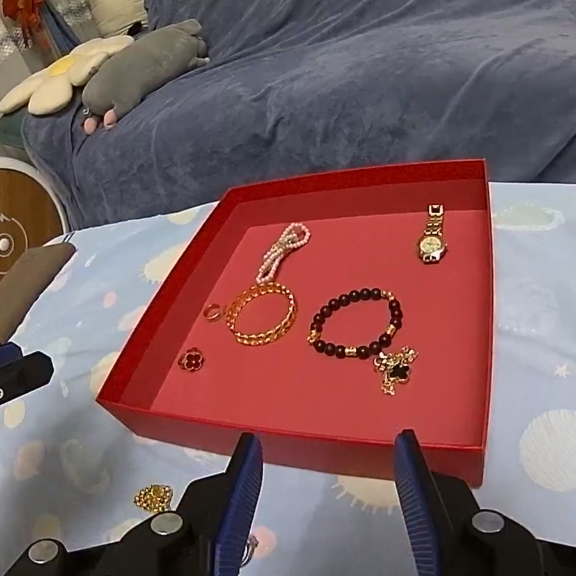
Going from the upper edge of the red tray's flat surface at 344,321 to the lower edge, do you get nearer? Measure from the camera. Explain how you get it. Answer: Normal (right, down, forward): x=-0.35, y=-0.69, z=-0.63
Result: Yep.
